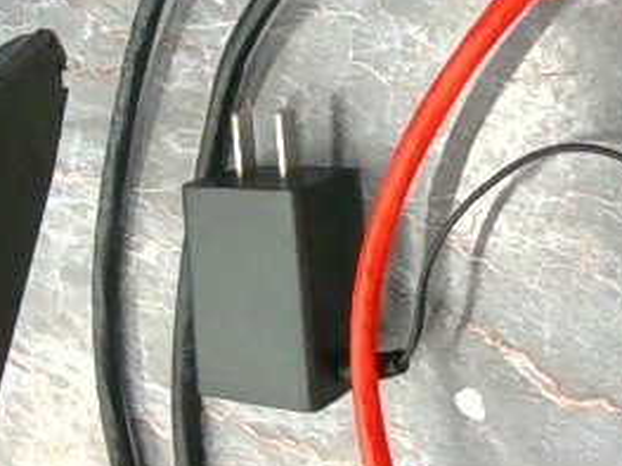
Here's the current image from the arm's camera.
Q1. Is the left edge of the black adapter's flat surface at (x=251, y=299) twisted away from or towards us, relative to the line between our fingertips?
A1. Away from us

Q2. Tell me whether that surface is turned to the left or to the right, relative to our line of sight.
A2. To the left

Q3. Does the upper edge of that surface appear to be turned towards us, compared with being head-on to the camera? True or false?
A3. True

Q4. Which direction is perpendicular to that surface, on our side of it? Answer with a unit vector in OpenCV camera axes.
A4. [-0.57, 0.24, -0.79]

